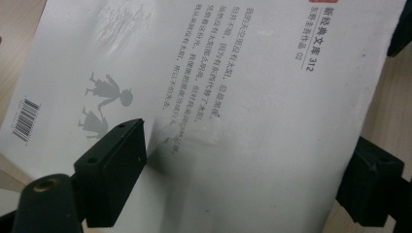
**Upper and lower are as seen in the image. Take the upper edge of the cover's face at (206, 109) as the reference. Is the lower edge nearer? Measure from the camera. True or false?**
true

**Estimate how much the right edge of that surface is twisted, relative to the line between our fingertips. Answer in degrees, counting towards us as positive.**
25

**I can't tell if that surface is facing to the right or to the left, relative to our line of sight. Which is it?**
left

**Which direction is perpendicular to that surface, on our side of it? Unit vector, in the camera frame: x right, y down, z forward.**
[-0.42, -0.11, -0.90]

